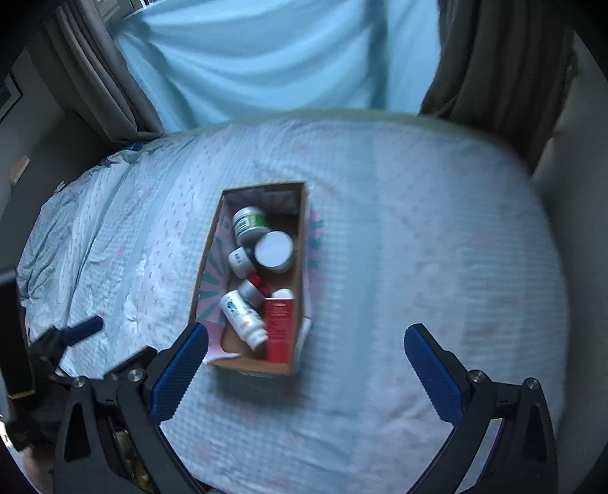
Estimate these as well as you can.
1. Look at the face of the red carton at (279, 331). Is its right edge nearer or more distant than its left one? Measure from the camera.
Nearer
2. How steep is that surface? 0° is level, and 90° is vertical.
18 deg
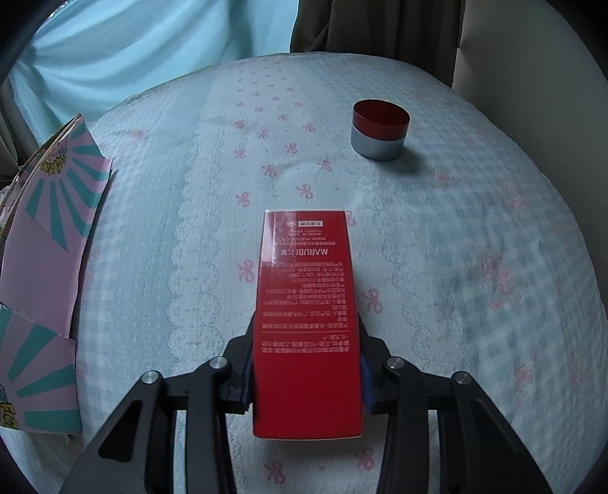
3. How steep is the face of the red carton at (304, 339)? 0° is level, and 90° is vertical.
1 deg
